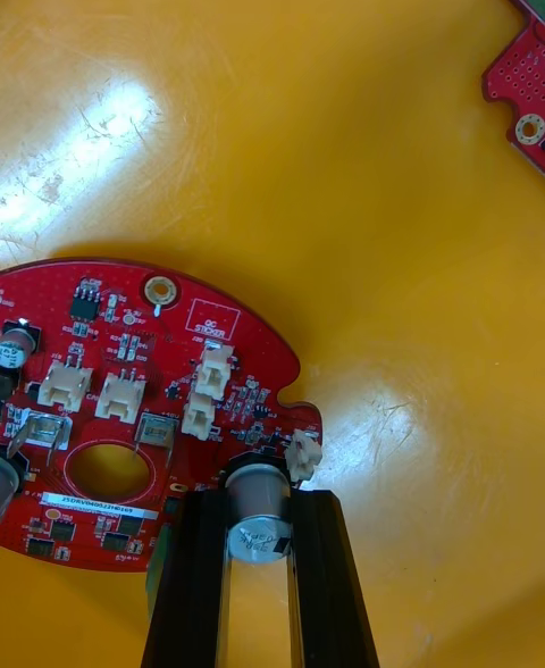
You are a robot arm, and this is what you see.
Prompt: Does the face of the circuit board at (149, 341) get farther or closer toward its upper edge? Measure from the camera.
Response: Closer

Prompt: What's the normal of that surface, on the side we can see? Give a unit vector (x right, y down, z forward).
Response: [0.13, 0.45, -0.89]

